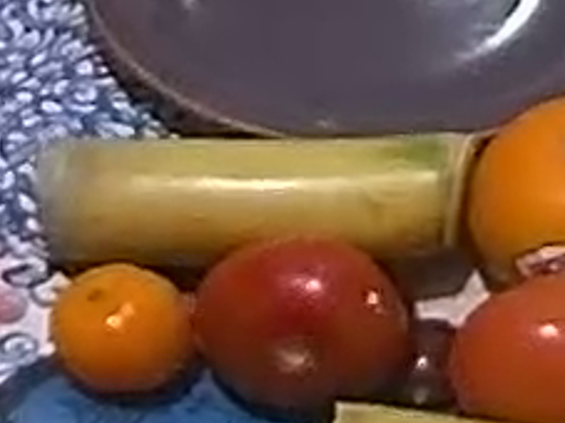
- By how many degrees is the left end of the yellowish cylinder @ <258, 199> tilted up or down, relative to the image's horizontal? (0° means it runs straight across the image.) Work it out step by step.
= Ends: left <33, 197>; right <483, 187>
Result: down by 1°
